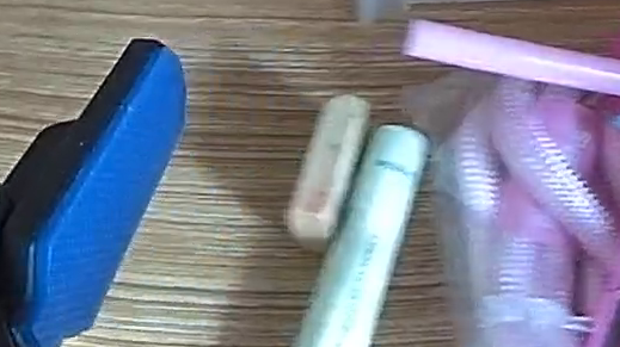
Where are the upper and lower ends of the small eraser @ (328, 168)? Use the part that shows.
(351, 94) and (304, 242)

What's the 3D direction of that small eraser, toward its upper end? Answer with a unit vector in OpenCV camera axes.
x=0.30, y=-0.90, z=0.31

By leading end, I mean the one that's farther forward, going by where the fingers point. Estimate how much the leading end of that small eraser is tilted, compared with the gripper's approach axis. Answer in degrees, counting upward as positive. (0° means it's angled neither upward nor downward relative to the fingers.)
29

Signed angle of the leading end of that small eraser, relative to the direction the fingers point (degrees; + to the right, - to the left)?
14

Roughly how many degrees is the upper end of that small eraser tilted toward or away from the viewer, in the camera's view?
19 deg away from the viewer

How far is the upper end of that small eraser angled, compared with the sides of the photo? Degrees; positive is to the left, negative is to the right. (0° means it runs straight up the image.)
-18

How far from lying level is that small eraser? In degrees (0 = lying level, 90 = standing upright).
9 deg

